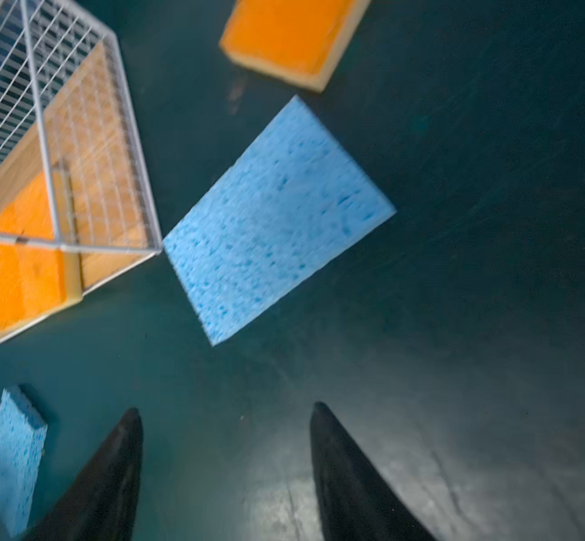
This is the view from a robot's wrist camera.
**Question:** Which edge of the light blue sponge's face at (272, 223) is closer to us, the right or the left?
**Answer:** Right.

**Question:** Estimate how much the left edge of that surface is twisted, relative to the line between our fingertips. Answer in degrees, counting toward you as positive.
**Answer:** -35

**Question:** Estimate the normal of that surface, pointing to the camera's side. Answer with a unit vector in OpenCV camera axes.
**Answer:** [-0.36, 0.02, -0.93]

